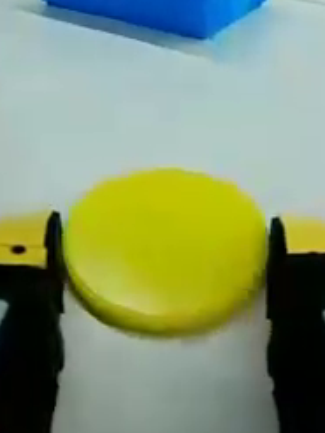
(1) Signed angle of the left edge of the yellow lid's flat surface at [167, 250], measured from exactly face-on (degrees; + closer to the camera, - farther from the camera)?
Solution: 3
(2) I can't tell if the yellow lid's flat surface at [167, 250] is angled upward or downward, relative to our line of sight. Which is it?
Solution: up
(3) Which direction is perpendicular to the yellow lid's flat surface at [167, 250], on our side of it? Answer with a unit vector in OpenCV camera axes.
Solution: [0.03, -0.60, -0.80]
